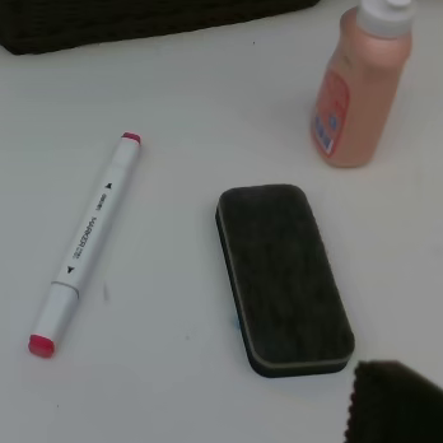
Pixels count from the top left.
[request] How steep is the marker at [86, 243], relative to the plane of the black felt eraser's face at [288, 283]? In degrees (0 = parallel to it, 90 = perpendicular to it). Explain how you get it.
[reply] Ends: upper [135, 134]; lower [37, 355]
Axis, lower to upper (right, down, forward): (0.25, -0.77, 0.59)
Other normal: (0.12, -0.58, -0.81)
Result: 0°
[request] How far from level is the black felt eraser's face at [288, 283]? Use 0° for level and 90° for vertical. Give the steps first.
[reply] Normal (right, down, forward): (0.12, -0.58, -0.81)
Up: (0.12, -0.58, -0.81)
Result: 0°
